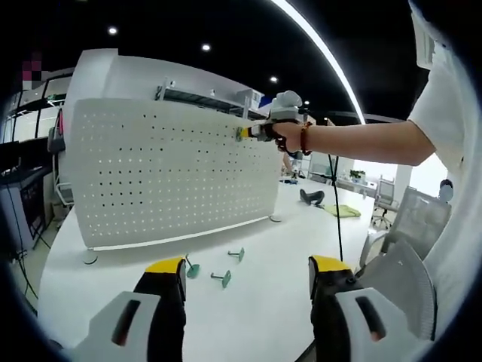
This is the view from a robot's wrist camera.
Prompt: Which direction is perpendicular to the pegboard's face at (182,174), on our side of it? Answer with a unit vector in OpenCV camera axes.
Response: x=0.63, y=0.23, z=-0.74

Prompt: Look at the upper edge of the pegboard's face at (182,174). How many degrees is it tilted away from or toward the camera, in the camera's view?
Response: Toward by 12°.

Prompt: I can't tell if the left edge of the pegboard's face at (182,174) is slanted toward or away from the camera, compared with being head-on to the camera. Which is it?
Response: Toward.

